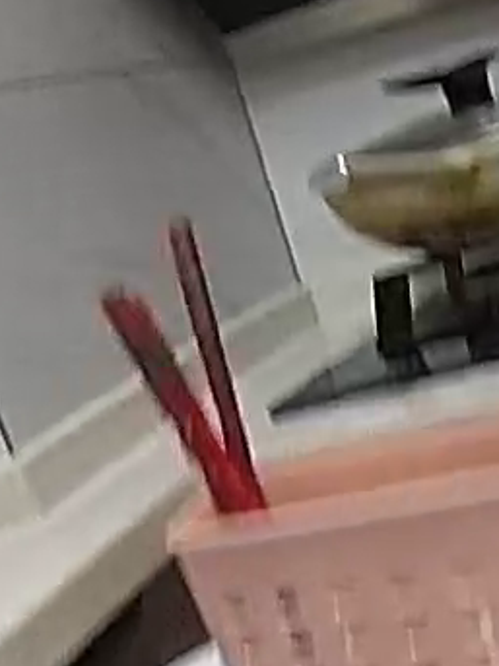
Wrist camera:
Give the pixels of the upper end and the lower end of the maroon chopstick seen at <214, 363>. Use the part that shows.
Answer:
<178, 218> and <254, 508>
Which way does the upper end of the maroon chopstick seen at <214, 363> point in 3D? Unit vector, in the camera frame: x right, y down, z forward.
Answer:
(-0.26, -0.91, 0.31)
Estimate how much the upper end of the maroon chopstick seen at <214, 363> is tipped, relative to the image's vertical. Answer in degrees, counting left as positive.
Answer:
15
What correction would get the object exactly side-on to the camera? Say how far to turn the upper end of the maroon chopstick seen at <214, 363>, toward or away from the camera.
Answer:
turn it 18° toward the camera
